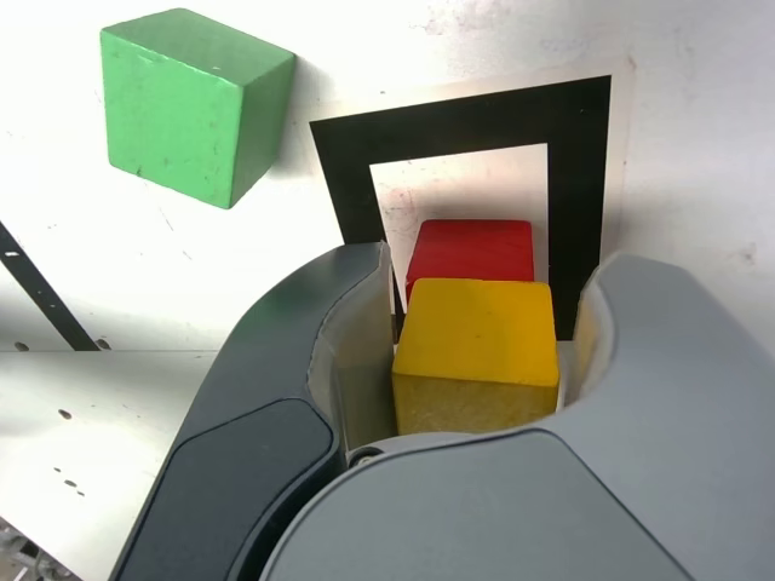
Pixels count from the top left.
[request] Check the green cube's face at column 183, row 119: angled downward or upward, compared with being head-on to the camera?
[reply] Downward
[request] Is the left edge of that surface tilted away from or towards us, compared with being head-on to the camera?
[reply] Away from us
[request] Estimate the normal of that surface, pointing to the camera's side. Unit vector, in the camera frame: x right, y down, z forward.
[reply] [-0.17, 0.59, -0.79]
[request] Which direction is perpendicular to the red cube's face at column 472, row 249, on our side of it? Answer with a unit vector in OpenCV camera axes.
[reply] [-0.12, -0.79, -0.61]
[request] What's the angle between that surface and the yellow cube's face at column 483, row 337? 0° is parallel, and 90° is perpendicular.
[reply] 3 degrees
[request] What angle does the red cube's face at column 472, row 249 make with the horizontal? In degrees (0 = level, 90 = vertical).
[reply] 89 degrees
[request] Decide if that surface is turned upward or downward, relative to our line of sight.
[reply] Upward
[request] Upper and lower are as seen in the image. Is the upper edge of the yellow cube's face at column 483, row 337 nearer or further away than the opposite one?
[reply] Further away
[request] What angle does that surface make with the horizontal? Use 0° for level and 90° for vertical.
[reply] 86 degrees
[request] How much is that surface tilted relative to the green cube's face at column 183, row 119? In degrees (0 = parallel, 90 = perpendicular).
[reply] 85 degrees
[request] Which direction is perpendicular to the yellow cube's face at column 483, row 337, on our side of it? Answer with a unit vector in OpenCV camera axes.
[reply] [-0.13, -0.75, -0.65]
